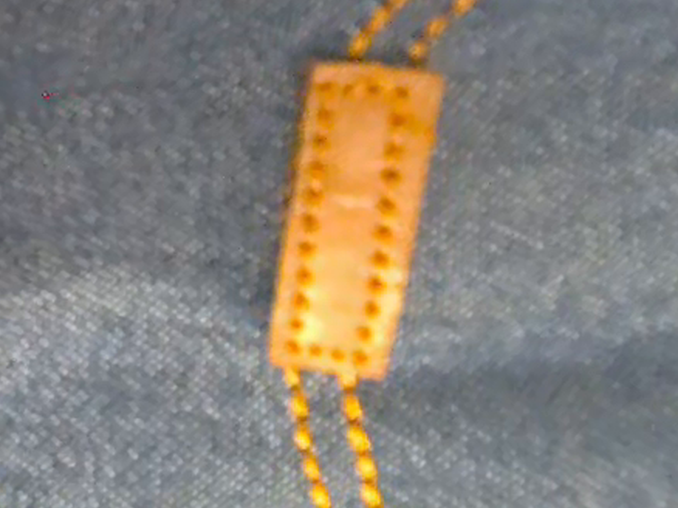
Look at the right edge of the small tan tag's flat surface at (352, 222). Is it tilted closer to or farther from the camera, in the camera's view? farther from the camera
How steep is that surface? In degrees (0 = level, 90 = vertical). 6°
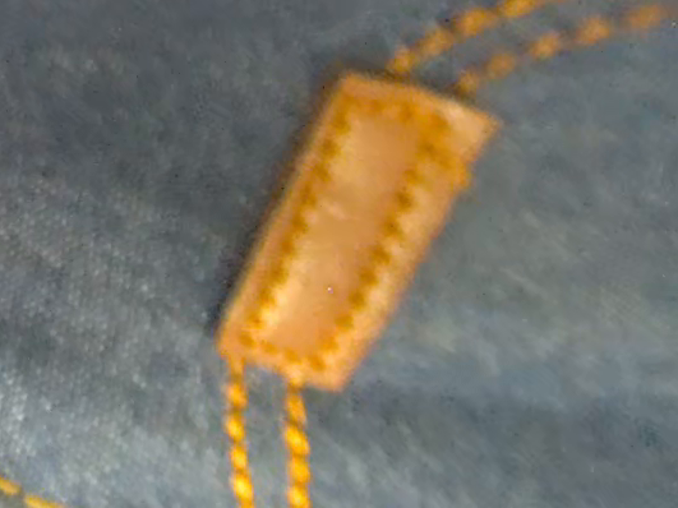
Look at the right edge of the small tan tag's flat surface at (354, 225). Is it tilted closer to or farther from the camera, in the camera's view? farther from the camera
